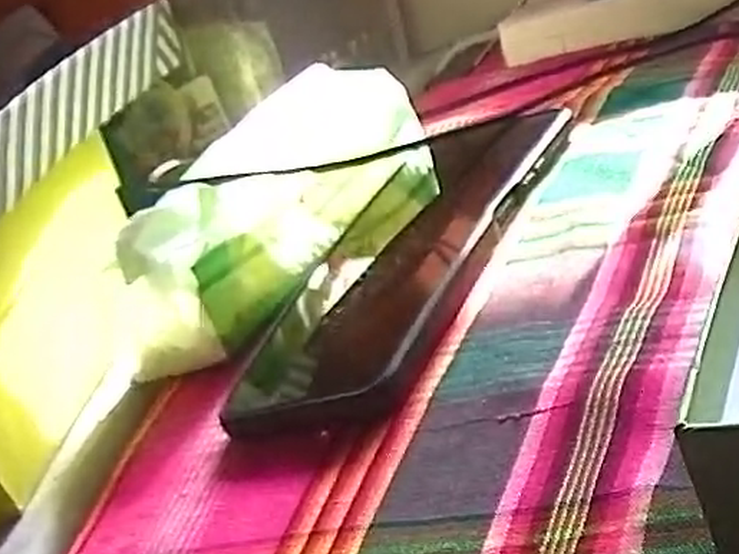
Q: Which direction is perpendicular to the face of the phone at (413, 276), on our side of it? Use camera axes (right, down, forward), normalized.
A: [-0.61, -0.74, -0.27]
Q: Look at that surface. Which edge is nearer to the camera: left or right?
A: The right edge.
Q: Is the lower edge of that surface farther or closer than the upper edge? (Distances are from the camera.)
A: Closer.
